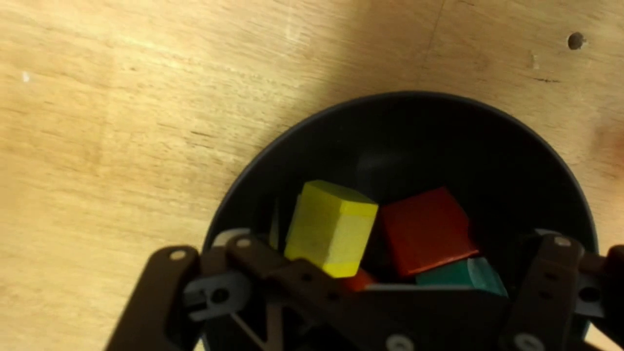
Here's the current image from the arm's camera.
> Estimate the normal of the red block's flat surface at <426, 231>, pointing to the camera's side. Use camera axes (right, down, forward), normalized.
[-0.31, -0.64, -0.70]
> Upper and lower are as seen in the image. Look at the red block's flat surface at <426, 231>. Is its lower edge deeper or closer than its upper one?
closer
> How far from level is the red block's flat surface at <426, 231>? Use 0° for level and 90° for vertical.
56°
